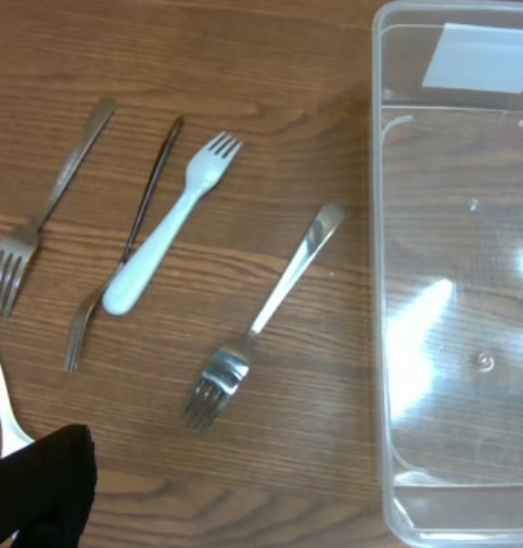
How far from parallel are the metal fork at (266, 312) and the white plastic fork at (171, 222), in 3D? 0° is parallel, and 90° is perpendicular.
3°
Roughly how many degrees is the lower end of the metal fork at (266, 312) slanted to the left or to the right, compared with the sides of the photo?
to the left by 34°
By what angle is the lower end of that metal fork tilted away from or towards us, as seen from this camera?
towards us by 8°
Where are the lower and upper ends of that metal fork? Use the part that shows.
(189, 426) and (338, 206)
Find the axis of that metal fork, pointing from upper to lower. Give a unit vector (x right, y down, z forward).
[-0.56, 0.81, -0.19]
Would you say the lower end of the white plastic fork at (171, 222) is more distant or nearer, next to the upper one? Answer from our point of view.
nearer
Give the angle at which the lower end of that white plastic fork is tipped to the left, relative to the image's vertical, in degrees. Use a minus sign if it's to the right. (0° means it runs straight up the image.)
35
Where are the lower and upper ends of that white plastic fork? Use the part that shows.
(109, 312) and (231, 135)
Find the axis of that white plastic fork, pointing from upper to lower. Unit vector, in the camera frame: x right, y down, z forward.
[-0.51, 0.84, -0.17]
